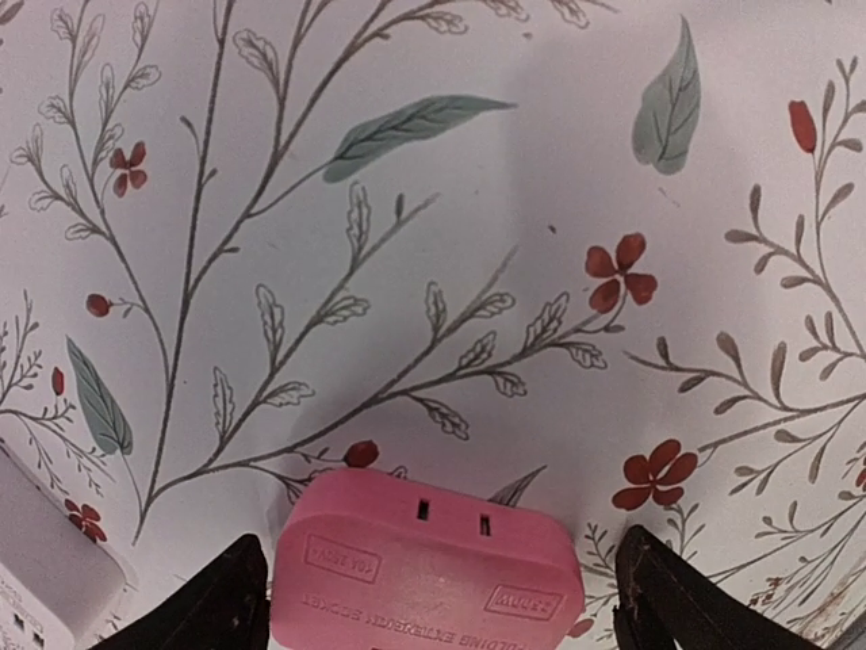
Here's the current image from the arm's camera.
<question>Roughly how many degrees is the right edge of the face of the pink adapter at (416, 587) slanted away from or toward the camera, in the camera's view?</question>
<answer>Toward by 7 deg.</answer>
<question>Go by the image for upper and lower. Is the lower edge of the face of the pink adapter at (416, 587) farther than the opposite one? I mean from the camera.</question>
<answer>Yes.</answer>
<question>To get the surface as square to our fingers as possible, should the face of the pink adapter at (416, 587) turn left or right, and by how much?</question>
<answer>Turn it right by 3 deg.</answer>
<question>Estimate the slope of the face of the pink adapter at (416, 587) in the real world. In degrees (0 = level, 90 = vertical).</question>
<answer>6 deg.</answer>
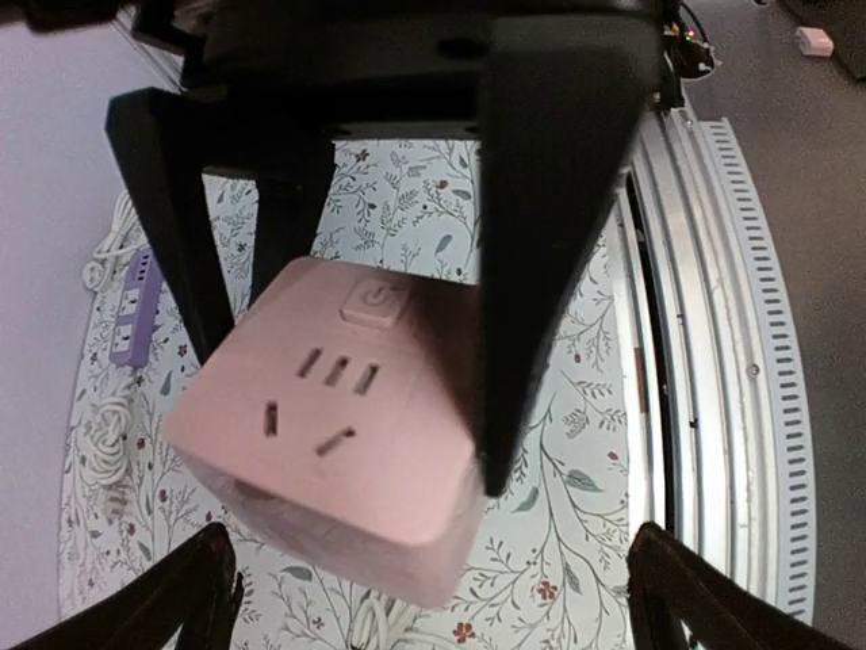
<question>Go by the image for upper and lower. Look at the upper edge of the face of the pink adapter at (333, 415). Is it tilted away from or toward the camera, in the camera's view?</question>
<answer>Away.</answer>
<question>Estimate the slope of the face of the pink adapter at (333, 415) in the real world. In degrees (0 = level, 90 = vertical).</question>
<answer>21 deg.</answer>
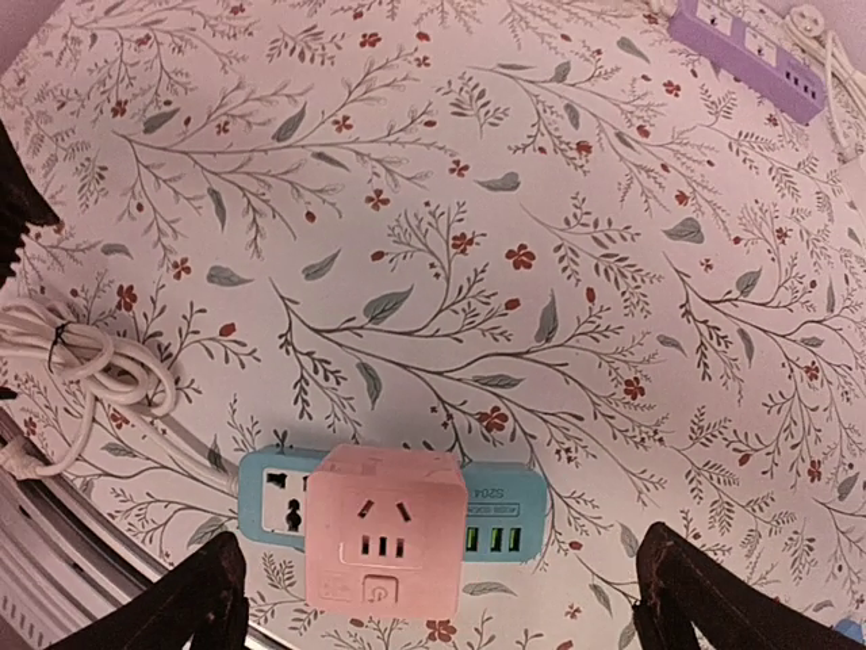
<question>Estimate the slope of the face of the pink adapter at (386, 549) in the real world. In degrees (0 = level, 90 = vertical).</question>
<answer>1 deg.</answer>
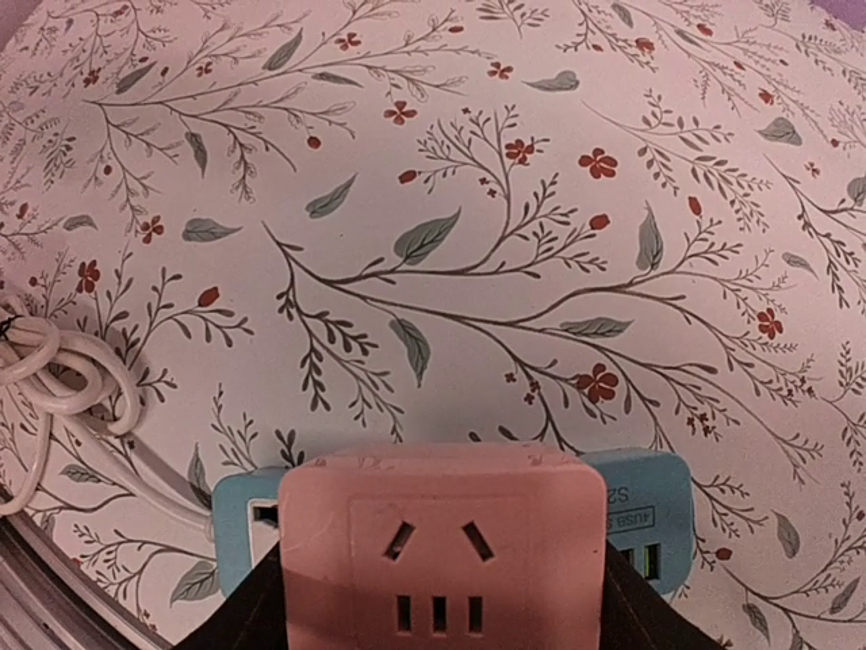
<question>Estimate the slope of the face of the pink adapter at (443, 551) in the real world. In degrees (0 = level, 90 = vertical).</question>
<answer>2 deg.</answer>
